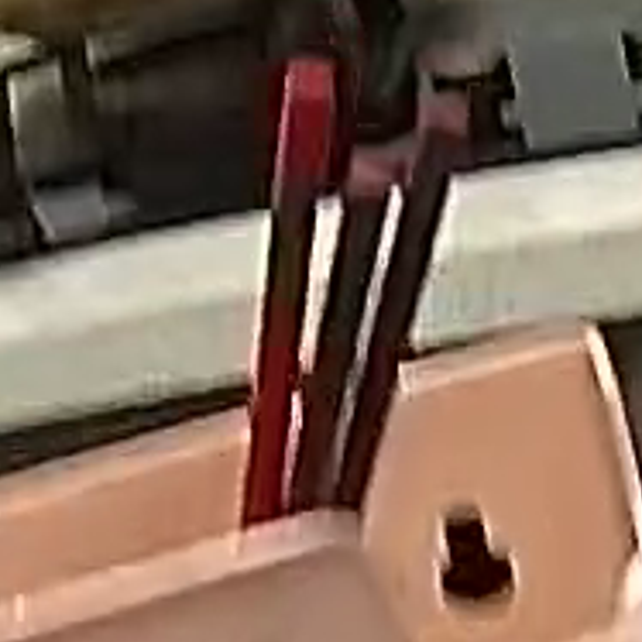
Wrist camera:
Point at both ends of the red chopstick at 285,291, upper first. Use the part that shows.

312,55 and 260,528

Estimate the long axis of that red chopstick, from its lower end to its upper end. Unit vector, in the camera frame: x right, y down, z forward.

[0.10, -0.90, -0.43]

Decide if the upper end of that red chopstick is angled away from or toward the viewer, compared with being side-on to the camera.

toward

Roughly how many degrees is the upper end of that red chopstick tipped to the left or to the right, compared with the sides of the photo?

right by 6°

